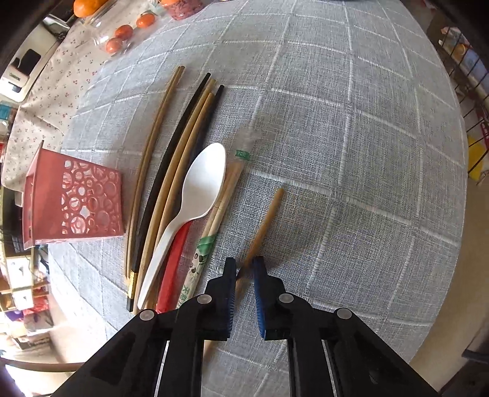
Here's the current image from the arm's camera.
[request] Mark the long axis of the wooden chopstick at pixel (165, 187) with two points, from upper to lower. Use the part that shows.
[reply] (214, 79) and (138, 302)
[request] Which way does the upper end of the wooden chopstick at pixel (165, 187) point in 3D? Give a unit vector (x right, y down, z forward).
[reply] x=0.35, y=-0.94, z=0.02
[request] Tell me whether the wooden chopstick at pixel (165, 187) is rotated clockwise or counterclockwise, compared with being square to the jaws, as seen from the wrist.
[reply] clockwise
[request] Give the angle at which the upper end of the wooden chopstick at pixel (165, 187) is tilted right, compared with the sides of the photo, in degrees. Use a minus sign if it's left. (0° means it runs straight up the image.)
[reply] 19
